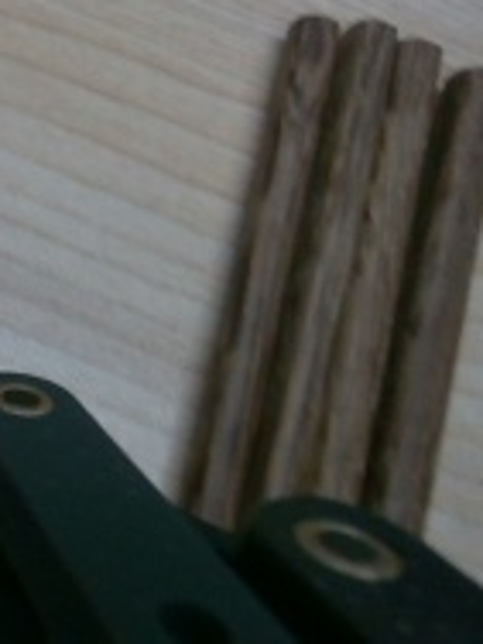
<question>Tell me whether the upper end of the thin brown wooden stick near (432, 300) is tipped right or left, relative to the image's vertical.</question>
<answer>Right.</answer>
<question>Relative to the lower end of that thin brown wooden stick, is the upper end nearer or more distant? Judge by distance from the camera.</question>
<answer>More distant.</answer>
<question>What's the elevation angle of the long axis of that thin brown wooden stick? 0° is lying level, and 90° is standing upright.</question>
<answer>0°.</answer>
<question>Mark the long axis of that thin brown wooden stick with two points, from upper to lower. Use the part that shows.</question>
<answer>(473, 70) and (394, 524)</answer>
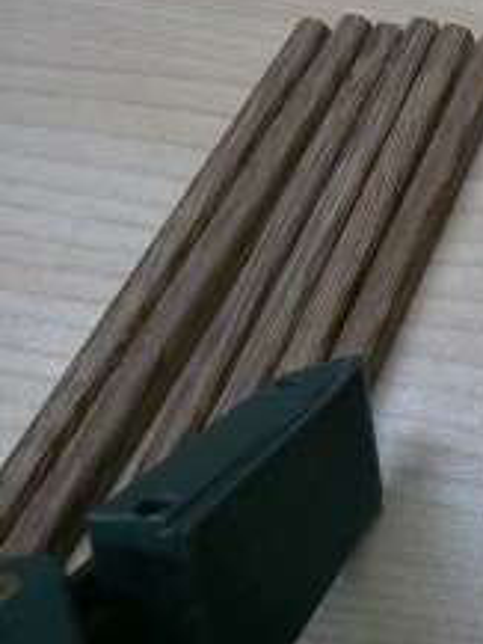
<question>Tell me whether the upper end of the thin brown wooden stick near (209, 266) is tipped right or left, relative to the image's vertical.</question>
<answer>Right.</answer>
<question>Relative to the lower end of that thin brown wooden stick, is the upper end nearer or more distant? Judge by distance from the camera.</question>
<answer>More distant.</answer>
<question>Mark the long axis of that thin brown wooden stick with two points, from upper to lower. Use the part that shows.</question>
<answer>(360, 17) and (31, 559)</answer>
